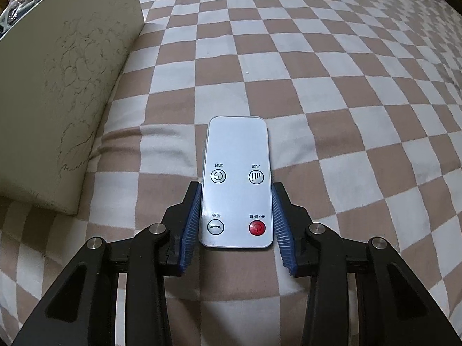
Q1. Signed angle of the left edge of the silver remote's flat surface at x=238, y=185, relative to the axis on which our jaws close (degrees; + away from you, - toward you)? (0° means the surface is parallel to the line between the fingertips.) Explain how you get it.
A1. Normal (right, down, forward): (-0.02, -0.37, -0.93)
Line between the fingertips: (1.00, 0.00, -0.03)
Result: 0

